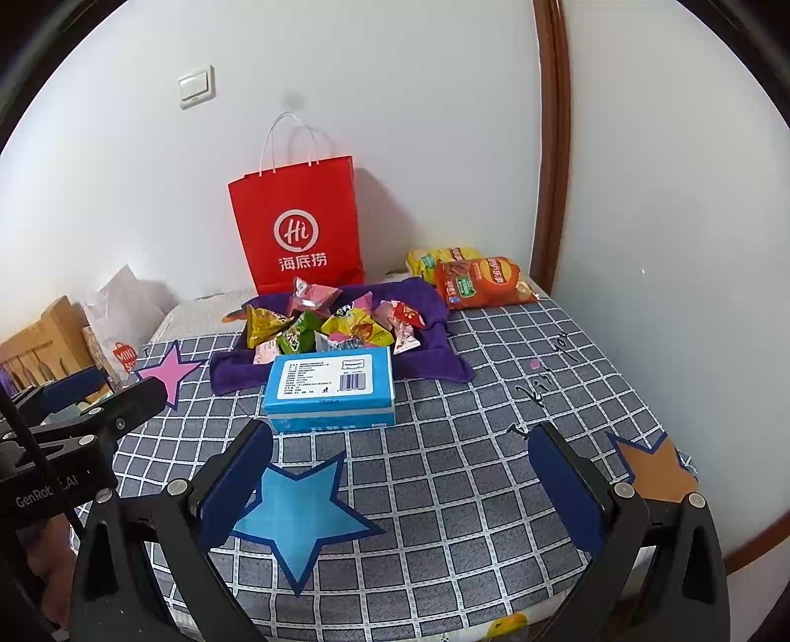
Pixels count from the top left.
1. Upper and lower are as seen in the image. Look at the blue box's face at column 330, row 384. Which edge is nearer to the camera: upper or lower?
the lower edge
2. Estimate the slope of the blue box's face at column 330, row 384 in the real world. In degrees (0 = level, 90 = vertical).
3 deg
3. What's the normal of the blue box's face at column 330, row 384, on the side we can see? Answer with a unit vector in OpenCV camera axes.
x=-0.05, y=-0.78, z=-0.62
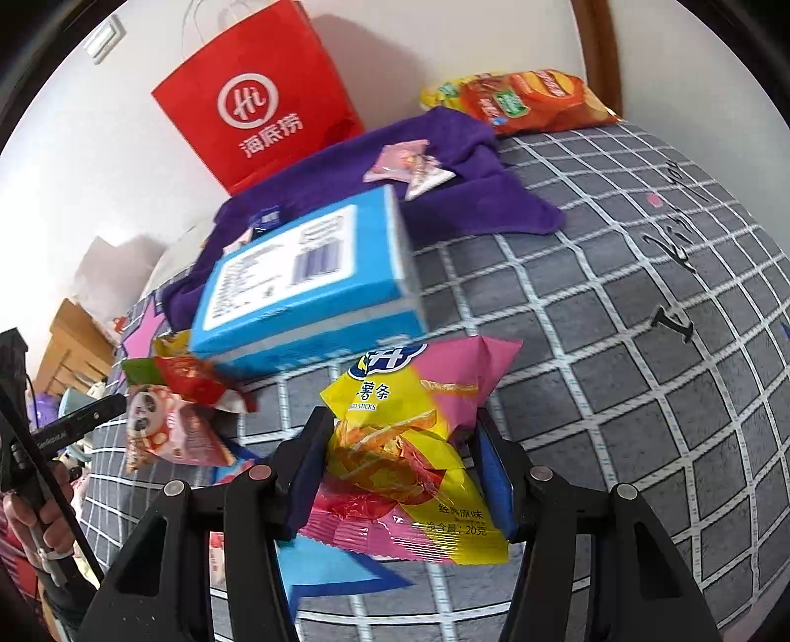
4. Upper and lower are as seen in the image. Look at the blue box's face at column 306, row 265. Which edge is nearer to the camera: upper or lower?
the lower edge
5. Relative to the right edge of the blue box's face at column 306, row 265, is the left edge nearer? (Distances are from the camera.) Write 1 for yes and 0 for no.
0
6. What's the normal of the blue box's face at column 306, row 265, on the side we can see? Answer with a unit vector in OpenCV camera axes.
x=-0.32, y=-0.49, z=-0.81
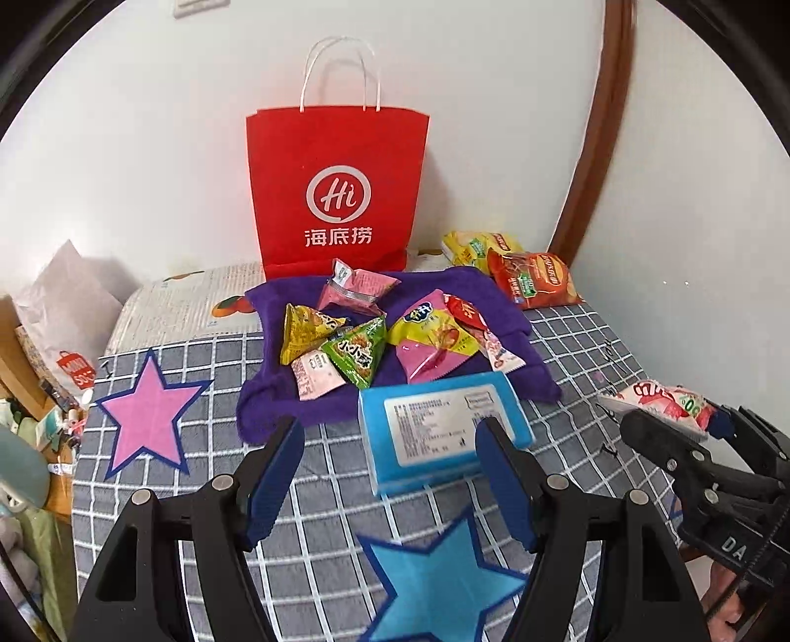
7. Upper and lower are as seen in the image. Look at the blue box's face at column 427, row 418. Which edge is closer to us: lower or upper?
the lower edge
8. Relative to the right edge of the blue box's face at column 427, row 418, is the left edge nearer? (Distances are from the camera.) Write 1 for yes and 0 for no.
1
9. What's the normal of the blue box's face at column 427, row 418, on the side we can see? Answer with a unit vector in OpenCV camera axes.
x=0.12, y=-0.69, z=-0.71
